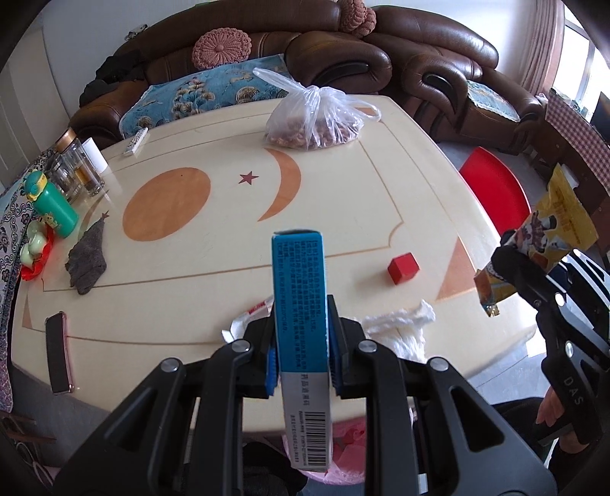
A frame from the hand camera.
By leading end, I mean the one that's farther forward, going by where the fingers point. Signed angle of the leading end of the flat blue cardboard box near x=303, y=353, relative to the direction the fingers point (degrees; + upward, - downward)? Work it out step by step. Ends: upper x=295, y=230; lower x=312, y=472
Axis, lower to upper (right, down, forward): (-0.06, -1.00, 0.01)
Fingers: (-0.01, -0.27, 0.96)
Result: 73
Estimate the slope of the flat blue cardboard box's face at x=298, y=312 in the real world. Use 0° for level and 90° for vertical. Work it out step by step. Normal (right, down, forward): (-0.04, -0.06, -1.00)
Up: (-0.02, -0.52, -0.85)
Result: 28°
